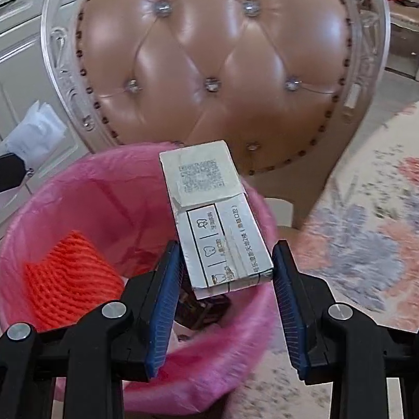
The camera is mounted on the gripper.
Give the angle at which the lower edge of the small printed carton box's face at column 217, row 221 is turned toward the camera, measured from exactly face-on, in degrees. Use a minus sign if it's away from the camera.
26

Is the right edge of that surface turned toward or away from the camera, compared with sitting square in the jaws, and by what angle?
2 deg toward

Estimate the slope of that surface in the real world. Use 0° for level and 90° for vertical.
12 deg

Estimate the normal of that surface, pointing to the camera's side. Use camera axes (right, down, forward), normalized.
(-0.07, -0.47, -0.88)

